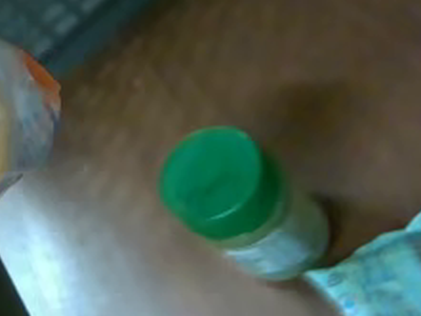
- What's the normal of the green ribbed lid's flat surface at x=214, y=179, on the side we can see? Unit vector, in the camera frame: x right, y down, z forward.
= [-0.46, -0.44, -0.77]
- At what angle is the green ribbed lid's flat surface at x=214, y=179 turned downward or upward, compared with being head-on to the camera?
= up by 28°
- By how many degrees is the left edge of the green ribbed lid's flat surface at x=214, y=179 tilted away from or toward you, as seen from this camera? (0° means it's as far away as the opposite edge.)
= away by 30°
